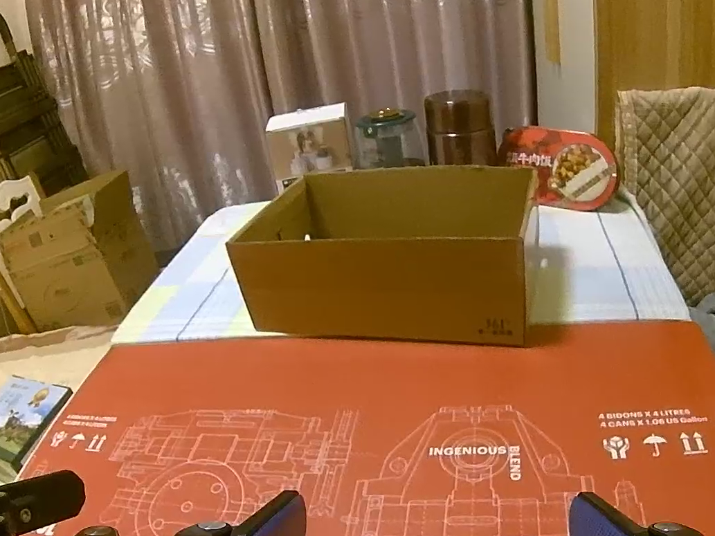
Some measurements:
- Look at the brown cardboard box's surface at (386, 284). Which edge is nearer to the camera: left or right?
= the right edge
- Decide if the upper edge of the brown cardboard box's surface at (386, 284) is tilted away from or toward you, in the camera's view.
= toward me
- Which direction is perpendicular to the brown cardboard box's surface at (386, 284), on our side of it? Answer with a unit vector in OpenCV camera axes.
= (-0.33, 0.52, -0.79)
